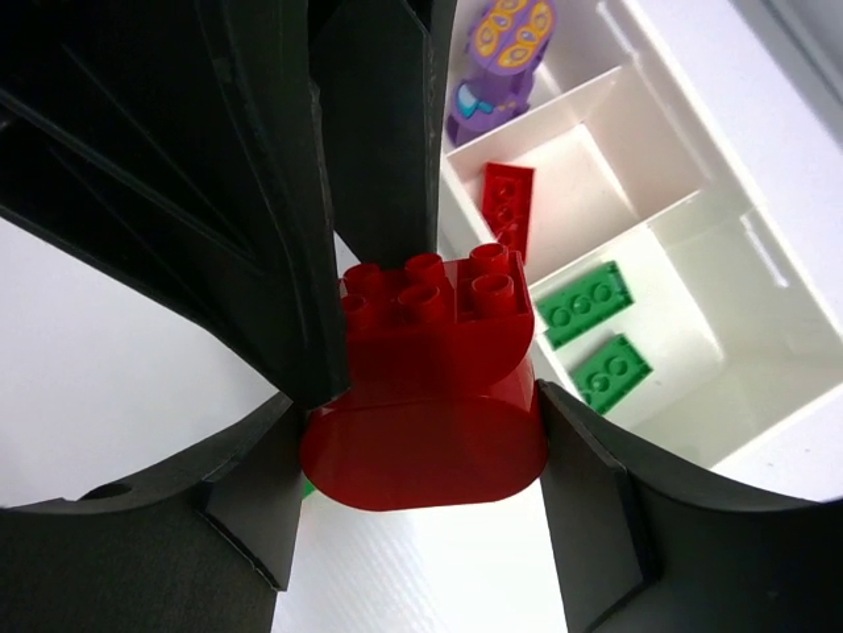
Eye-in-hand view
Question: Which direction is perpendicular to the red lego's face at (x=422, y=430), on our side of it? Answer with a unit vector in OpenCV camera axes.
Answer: x=-0.04, y=0.50, z=-0.87

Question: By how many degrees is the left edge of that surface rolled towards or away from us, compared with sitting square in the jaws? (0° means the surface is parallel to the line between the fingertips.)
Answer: Away from us by 2°.

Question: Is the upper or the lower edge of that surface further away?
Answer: The lower edge.

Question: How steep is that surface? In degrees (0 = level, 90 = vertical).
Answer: 38°.

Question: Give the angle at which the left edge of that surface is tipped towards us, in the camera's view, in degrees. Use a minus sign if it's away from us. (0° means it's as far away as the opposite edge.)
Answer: -3

